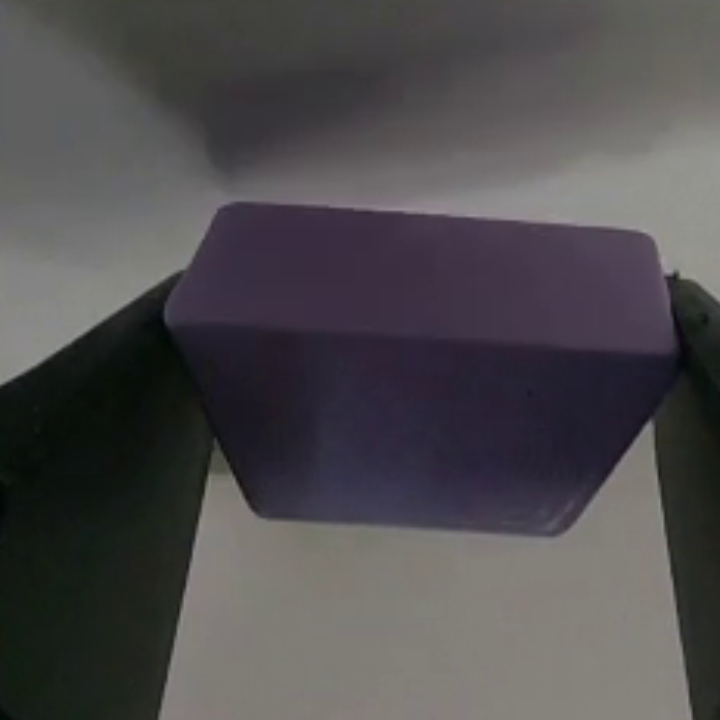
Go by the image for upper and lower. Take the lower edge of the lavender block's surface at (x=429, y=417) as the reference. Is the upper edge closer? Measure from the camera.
Yes.
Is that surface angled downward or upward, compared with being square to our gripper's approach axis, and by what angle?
Down by 7°.
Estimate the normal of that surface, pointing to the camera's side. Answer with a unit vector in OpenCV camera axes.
[-0.08, 0.92, -0.39]
